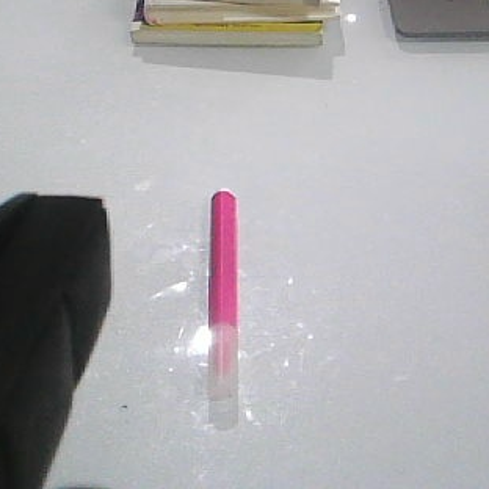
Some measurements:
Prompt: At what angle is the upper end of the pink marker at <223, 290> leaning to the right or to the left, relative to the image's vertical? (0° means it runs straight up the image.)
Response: 0 deg

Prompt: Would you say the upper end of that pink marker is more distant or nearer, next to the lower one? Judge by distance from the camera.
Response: more distant

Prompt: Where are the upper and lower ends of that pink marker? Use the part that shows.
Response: <223, 190> and <223, 399>

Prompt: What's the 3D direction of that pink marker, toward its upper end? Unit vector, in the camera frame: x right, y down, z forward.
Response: (-0.03, -0.89, 0.46)

